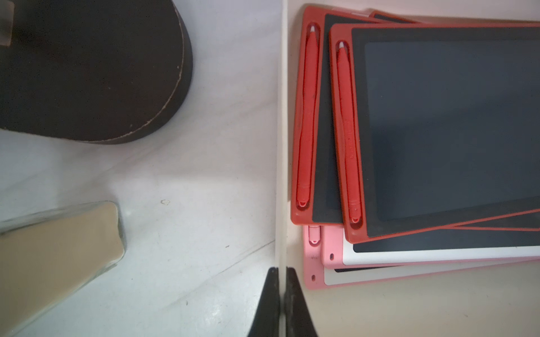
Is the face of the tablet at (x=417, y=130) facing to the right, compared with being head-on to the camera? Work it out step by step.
Normal (right, down, forward): [0.08, 0.07, -0.99]
Result: yes
